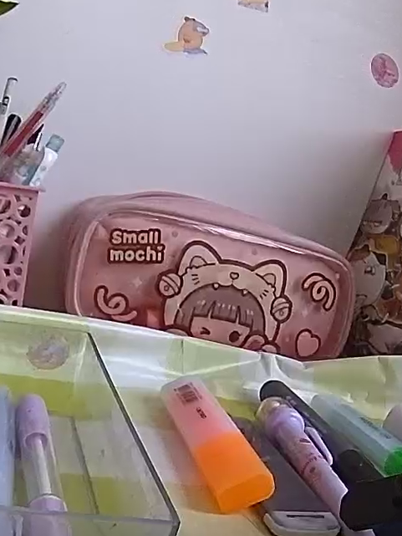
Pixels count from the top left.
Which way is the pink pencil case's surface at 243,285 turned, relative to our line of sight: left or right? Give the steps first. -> Normal (right, down, forward): x=0.35, y=0.16, z=-0.92
Result: right
